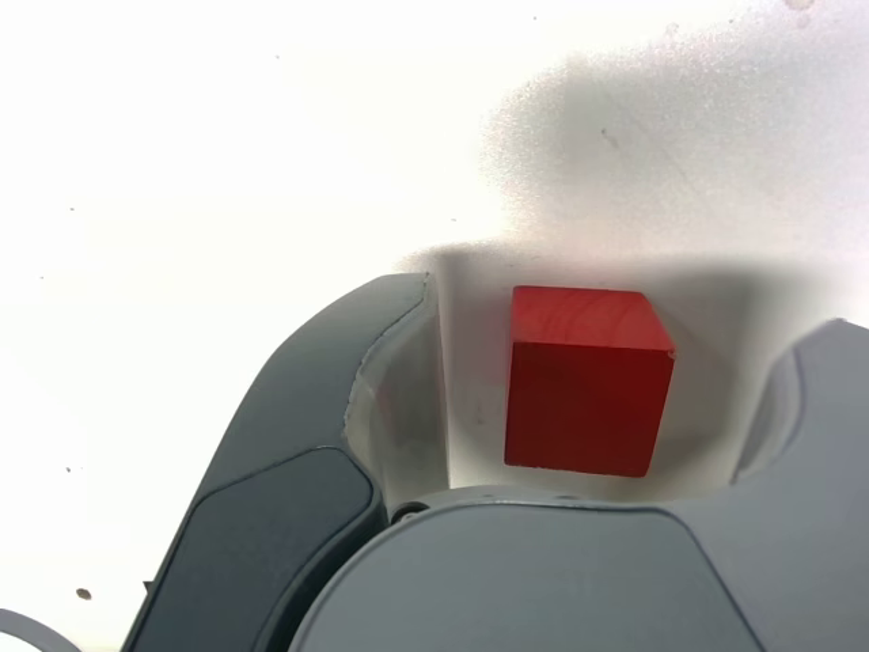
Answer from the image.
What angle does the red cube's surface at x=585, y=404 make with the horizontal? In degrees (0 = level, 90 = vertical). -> 3 degrees
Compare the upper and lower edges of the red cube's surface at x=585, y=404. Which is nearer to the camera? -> Upper
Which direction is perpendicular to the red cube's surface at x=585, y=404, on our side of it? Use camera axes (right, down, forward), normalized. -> (-0.13, 0.39, -0.91)
